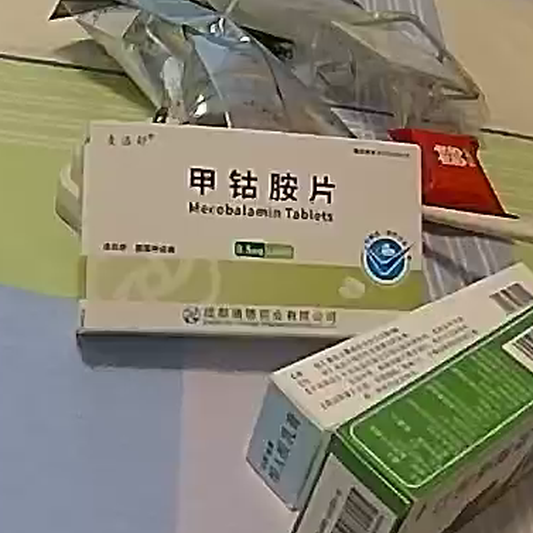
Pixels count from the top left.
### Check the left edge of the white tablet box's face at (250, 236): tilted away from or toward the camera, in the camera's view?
toward

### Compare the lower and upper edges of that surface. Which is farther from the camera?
upper

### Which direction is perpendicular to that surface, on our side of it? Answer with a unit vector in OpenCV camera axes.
(0.27, -0.11, -0.96)

